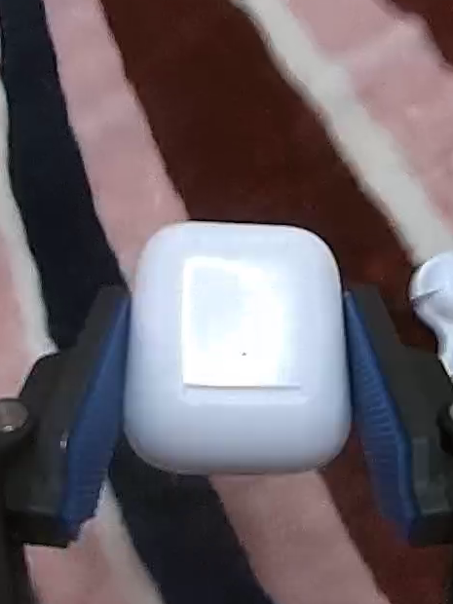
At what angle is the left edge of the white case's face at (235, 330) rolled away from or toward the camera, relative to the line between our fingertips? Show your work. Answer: Normal (right, down, forward): x=0.01, y=-0.55, z=-0.84
Line between the fingertips: x=1.00, y=0.01, z=-0.01
Result: 0 degrees
